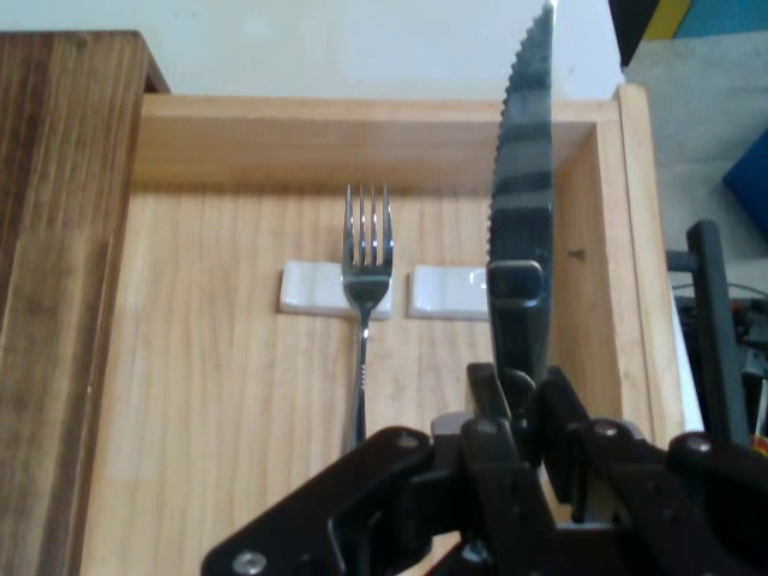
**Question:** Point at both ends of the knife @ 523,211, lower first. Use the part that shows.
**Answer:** 513,406 and 535,2

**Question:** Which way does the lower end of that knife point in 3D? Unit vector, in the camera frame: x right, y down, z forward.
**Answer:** (-0.04, 1.00, 0.07)

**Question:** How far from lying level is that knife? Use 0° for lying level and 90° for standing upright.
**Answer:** 23°.

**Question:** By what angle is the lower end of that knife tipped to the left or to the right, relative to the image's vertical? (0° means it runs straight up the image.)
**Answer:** 3° to the left.

